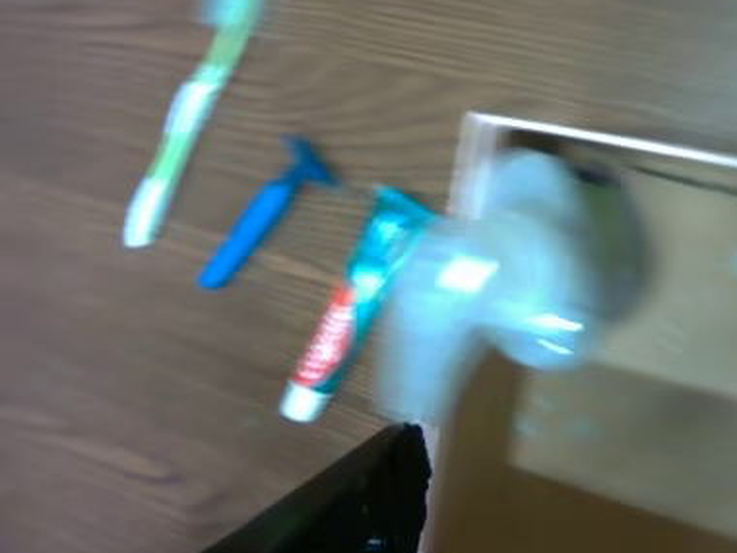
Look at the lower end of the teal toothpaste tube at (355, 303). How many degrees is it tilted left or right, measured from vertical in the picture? 27° left
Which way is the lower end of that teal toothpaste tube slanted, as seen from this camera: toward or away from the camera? away from the camera
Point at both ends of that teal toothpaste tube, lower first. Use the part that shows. (295, 421) and (409, 196)
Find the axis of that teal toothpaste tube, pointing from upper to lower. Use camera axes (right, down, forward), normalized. [-0.41, 0.86, 0.30]
